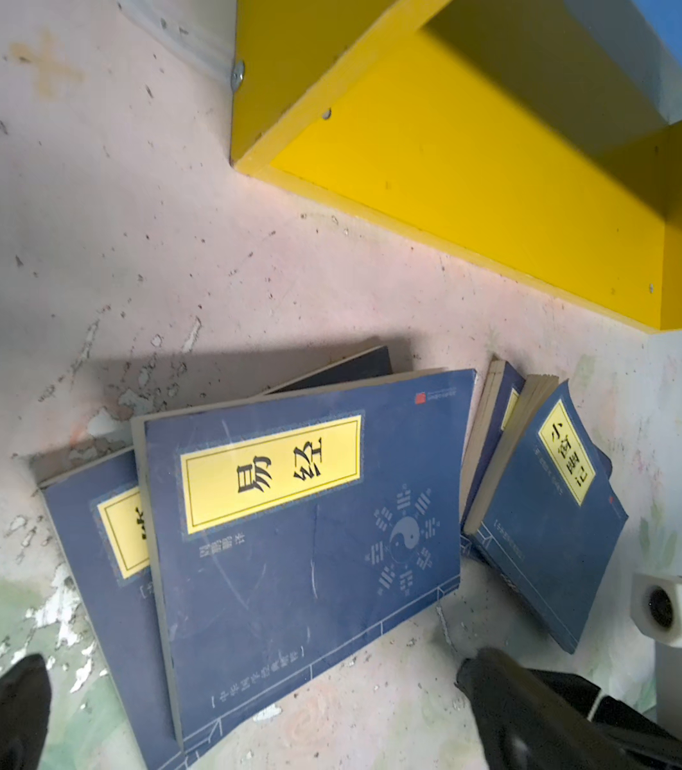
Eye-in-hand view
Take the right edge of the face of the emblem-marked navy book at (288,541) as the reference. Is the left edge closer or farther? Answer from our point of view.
closer
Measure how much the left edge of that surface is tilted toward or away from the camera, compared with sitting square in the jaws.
toward by 31°
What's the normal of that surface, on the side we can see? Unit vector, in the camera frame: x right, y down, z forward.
x=0.67, y=0.06, z=-0.74
